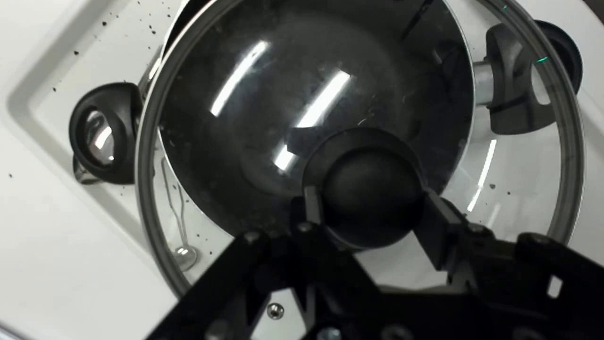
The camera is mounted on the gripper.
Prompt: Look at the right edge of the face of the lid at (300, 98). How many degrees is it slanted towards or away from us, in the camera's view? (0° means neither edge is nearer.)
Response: 0°

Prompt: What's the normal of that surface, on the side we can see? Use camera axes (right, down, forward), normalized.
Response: [0.00, 0.16, -0.99]

